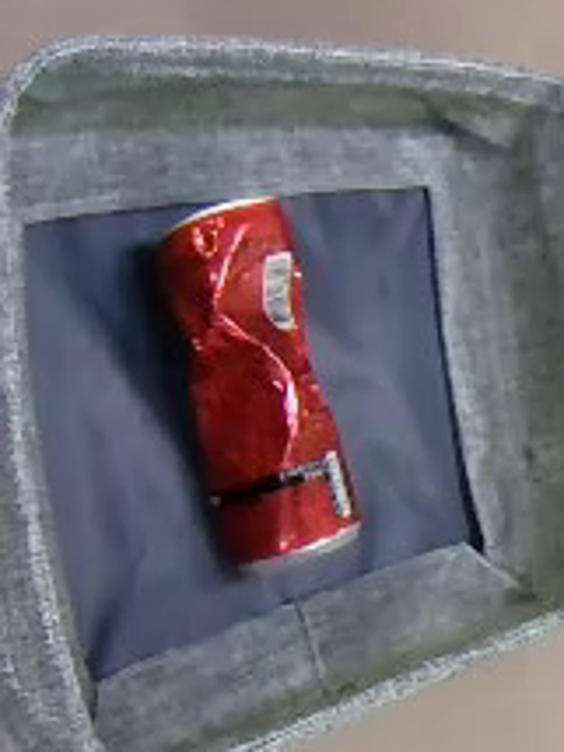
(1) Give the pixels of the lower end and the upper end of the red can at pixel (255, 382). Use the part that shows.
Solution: (294, 560) and (228, 203)
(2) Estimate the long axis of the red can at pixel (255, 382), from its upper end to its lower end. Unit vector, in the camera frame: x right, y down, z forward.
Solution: [0.22, 0.97, -0.01]
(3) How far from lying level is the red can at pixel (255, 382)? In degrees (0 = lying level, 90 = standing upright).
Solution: 1 degree
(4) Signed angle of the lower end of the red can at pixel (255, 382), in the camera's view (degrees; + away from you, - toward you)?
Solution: -1
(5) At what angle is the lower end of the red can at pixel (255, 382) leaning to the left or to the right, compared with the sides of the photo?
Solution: right by 10 degrees
